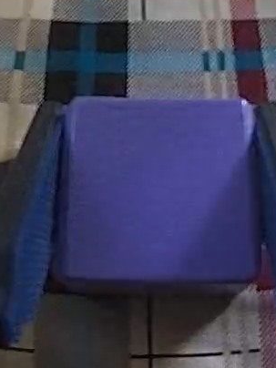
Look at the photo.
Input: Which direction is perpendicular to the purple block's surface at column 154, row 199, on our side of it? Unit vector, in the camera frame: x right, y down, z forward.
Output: [-0.03, -0.31, -0.95]
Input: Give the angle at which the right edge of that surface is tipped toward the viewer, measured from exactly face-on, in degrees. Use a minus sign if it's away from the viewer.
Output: 0
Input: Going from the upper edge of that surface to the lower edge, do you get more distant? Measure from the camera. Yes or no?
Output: no
